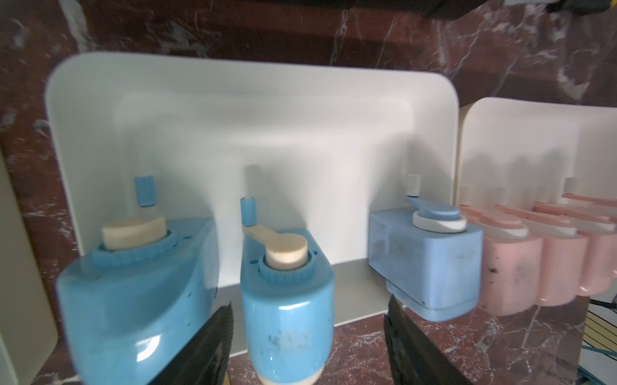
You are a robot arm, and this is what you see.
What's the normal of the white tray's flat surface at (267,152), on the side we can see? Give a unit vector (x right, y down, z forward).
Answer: (0.29, 0.16, -0.94)
